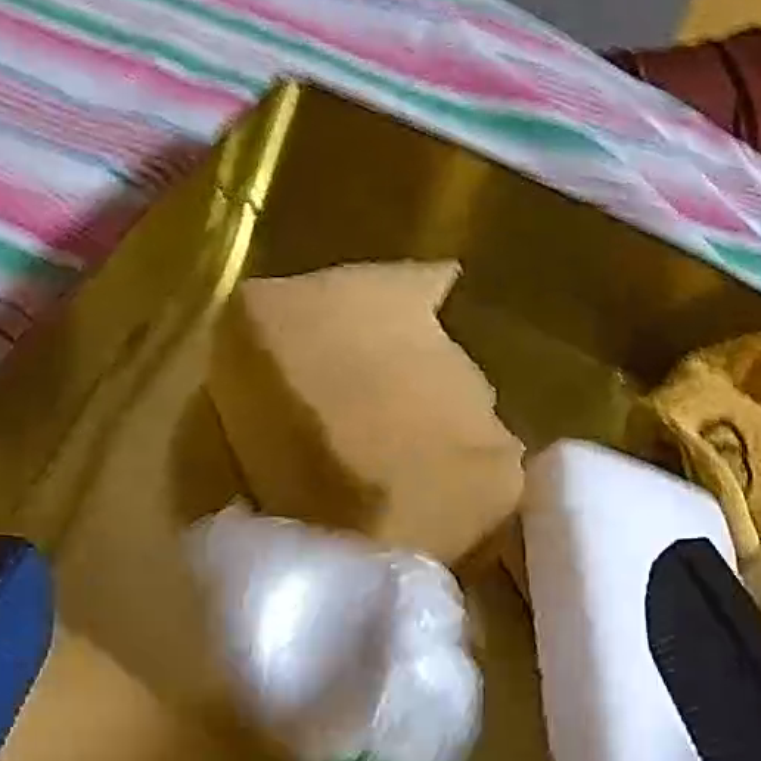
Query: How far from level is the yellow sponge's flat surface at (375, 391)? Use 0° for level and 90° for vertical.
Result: 6 deg.
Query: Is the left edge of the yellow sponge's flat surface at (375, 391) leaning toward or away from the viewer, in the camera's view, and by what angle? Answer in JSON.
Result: {"direction": "toward", "degrees": 18}
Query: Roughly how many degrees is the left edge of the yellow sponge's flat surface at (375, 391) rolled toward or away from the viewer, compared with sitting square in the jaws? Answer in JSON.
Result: {"direction": "toward", "degrees": 12}
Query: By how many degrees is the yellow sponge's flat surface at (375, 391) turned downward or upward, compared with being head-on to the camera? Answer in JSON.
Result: {"direction": "up", "degrees": 37}
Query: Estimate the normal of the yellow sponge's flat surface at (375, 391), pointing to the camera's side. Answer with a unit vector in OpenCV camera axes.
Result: [0.25, -0.59, -0.77]
